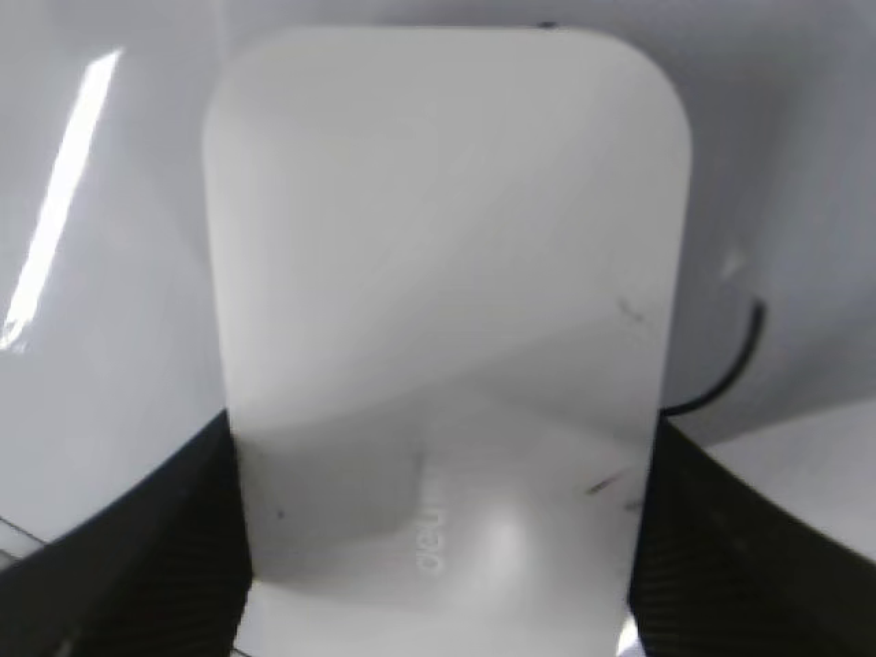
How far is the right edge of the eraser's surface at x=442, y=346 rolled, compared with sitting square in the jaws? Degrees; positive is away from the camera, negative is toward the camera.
-6
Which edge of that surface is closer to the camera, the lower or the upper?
Upper
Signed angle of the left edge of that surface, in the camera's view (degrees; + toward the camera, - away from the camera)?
-5
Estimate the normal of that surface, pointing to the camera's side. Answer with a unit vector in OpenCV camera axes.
[-0.09, 0.37, -0.92]
